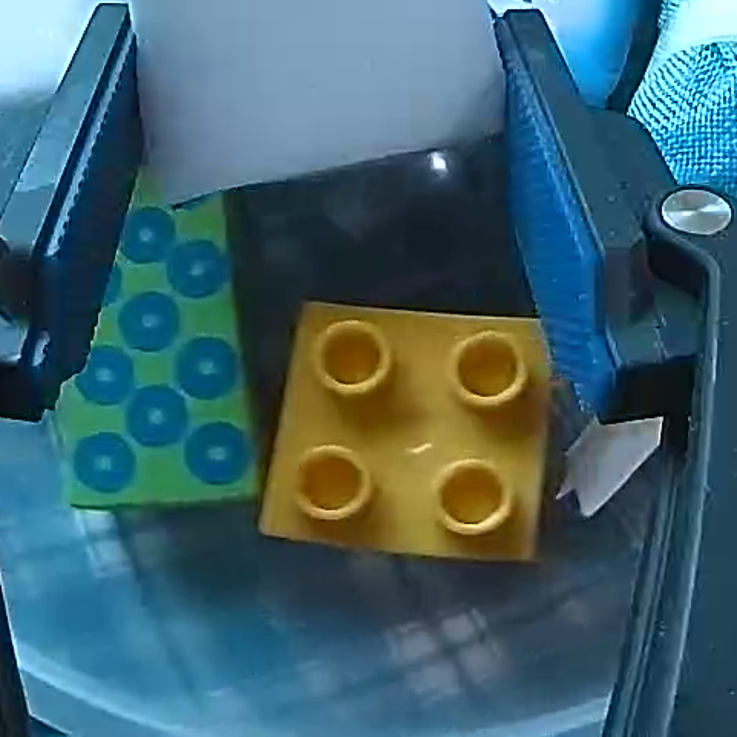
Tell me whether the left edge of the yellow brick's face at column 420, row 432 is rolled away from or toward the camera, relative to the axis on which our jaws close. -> away from the camera
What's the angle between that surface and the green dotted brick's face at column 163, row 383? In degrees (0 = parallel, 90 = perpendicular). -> 3 degrees
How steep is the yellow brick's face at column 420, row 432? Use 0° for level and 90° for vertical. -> 5 degrees
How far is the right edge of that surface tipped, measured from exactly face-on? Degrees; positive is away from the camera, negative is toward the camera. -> -4
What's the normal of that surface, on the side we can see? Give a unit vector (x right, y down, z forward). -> (-0.11, -0.11, -0.99)
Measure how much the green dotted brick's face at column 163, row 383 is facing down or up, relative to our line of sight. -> up by 9 degrees
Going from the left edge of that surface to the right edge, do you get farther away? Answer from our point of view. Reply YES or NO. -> NO
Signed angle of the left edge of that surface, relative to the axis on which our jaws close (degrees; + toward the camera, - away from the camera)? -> -9
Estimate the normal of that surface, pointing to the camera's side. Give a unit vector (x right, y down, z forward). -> (-0.09, -0.16, -0.98)
